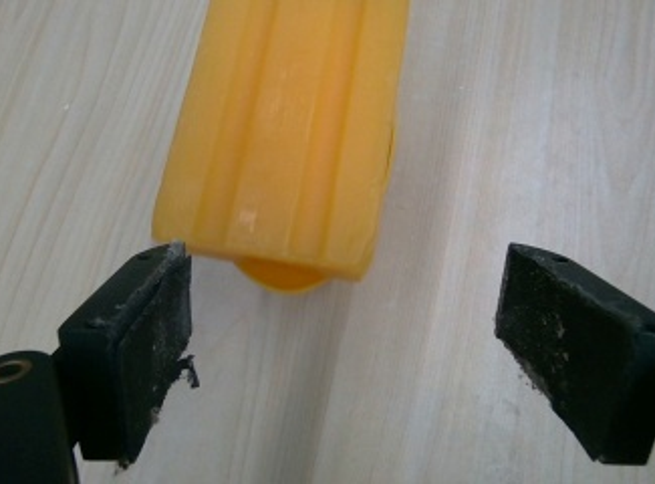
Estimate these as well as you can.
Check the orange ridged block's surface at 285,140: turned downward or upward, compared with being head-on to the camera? up
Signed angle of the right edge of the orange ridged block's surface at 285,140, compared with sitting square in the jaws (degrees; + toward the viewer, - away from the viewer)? 5
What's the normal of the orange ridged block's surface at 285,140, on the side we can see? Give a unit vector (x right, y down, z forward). [-0.05, -0.23, -0.97]
